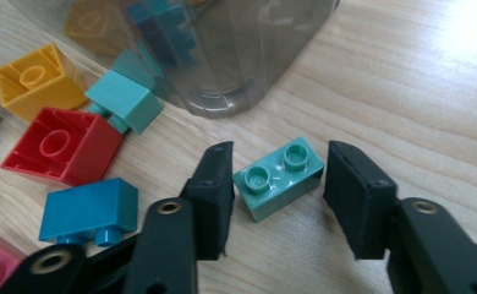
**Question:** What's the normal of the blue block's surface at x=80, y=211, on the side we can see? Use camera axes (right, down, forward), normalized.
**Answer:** (-0.16, -0.47, -0.87)

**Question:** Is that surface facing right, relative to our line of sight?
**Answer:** no

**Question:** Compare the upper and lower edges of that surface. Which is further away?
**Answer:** the upper edge

